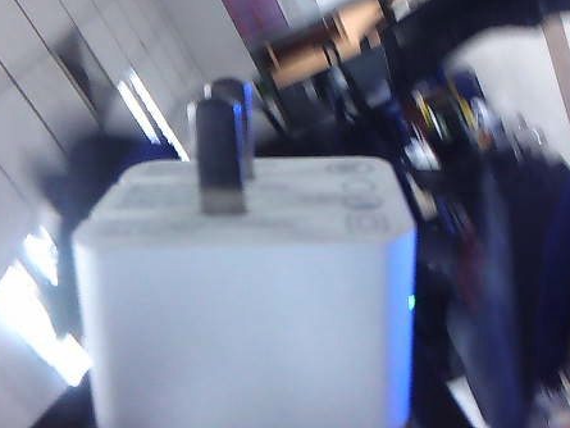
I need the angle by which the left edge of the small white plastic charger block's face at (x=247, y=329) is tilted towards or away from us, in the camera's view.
away by 5 degrees

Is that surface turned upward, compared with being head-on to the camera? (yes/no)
no

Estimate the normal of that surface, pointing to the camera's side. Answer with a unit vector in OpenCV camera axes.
(-0.03, 0.19, -0.98)

